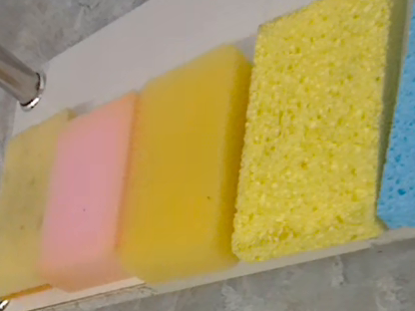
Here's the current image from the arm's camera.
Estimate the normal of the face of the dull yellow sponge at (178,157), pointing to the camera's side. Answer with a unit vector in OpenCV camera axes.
(-0.58, -0.46, -0.67)

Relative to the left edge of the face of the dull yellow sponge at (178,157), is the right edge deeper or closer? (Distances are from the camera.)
Closer

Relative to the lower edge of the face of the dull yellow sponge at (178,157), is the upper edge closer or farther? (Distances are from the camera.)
Farther

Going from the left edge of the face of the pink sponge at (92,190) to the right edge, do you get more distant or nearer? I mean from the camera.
Nearer

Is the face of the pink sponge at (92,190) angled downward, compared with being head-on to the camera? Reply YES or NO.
NO

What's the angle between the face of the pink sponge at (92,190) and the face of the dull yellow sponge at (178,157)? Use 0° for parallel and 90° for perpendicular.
3°

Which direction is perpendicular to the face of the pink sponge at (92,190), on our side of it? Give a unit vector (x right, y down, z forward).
(-0.62, -0.45, -0.64)

